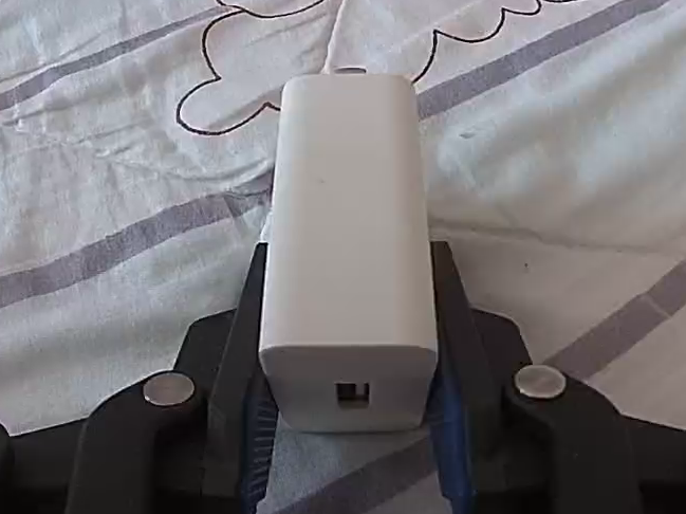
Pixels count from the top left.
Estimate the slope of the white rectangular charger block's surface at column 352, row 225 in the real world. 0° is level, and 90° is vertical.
1 deg
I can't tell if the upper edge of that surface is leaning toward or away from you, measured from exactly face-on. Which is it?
away from me
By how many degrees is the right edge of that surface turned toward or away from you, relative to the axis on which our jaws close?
3 deg toward me
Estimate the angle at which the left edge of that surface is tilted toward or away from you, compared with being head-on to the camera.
3 deg away from me
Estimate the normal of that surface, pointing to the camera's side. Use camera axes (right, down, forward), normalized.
x=-0.06, y=-0.49, z=-0.87
